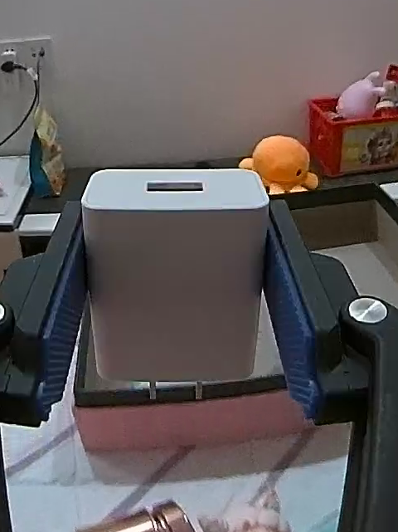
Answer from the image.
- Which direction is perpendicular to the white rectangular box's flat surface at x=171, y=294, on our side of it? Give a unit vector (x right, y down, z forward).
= (0.05, 0.52, -0.85)
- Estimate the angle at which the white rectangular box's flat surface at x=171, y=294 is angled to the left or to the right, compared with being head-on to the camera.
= 0°
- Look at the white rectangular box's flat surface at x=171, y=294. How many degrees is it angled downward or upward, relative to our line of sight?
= 35° down
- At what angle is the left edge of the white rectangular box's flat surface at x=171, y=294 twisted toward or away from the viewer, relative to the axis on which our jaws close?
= 1° away
